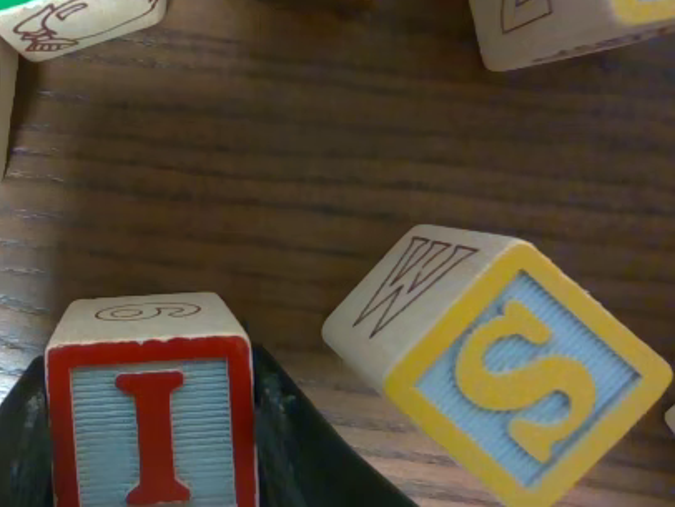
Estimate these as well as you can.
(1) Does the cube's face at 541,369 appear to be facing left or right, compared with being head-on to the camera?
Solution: right
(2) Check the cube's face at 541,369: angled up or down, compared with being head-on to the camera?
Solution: down
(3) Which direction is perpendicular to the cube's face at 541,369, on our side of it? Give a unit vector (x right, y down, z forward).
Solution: x=0.31, y=0.08, z=-0.95
